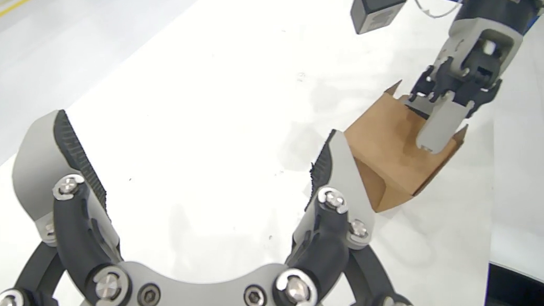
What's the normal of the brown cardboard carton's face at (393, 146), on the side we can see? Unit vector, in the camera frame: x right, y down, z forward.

(0.05, -0.37, -0.93)

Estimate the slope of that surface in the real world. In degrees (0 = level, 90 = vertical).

10°.

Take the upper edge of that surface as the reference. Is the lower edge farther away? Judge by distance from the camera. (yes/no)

No.

